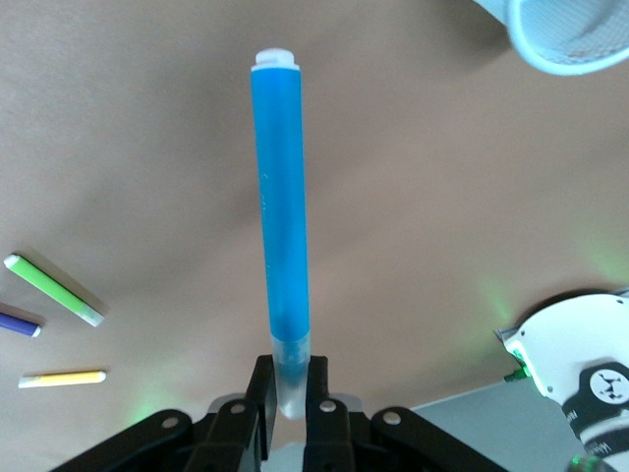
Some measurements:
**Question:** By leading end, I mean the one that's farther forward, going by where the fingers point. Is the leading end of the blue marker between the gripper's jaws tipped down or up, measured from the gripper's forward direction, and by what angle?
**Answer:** 73° down

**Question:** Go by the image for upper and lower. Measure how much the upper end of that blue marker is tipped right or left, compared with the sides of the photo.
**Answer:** 3° left

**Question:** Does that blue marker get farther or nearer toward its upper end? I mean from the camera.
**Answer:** nearer

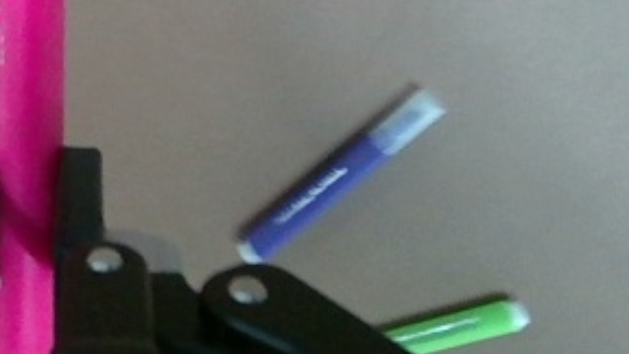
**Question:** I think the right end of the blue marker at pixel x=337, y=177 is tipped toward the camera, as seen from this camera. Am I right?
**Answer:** yes

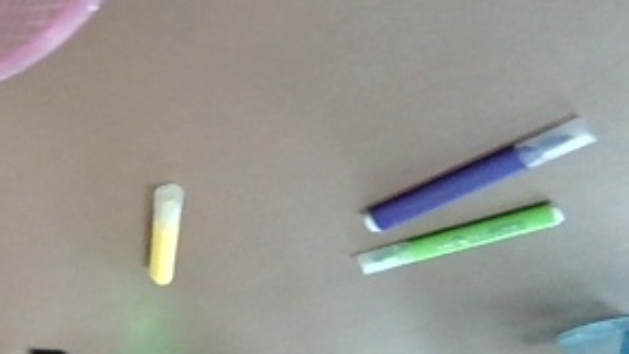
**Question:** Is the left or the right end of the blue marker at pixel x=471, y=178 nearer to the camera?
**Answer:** right

